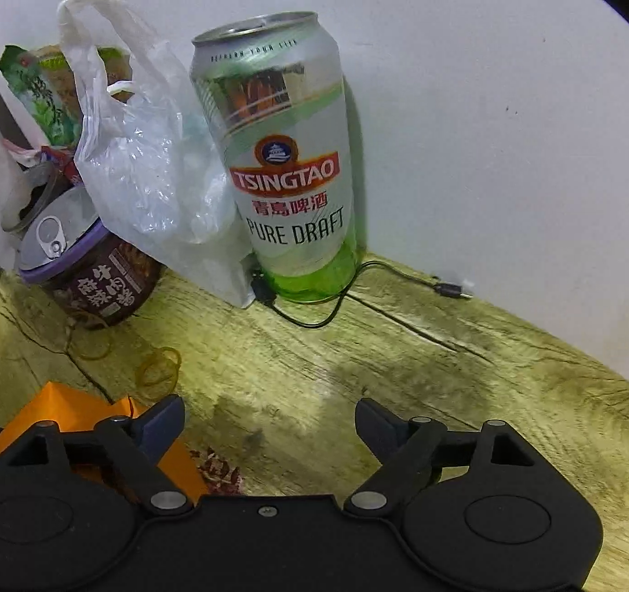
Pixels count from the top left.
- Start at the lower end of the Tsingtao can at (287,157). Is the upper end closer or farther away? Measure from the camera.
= closer
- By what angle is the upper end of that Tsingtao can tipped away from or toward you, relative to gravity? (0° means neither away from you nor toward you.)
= 8° away from me
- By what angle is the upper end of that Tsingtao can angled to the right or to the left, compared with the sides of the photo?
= 13° to the left
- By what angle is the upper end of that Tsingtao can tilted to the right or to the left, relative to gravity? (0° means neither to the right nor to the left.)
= 0°
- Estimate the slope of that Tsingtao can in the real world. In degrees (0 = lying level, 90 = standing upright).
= 82°
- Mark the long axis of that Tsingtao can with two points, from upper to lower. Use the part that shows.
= (251,18) and (316,301)
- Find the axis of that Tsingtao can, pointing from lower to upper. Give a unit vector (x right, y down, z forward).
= x=-0.12, y=-0.67, z=-0.73
